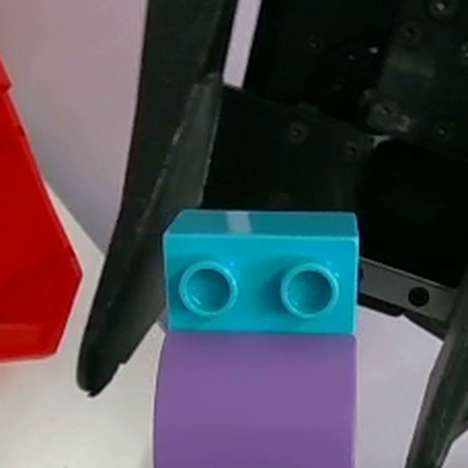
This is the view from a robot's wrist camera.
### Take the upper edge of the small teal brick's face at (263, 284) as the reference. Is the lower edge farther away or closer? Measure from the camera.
farther away

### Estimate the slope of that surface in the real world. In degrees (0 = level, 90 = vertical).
76 degrees

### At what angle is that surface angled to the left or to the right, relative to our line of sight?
4 degrees to the left

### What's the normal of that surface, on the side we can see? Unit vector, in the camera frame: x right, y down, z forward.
[-0.10, 0.22, -0.97]

